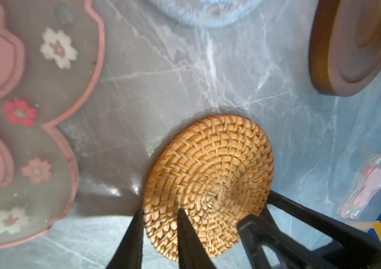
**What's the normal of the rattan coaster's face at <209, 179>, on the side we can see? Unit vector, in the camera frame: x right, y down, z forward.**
(0.49, 0.25, -0.83)

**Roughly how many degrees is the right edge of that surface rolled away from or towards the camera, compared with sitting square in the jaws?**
19° away

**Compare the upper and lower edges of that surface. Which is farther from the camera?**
lower

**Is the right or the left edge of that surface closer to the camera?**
left

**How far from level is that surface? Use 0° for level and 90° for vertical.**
6°

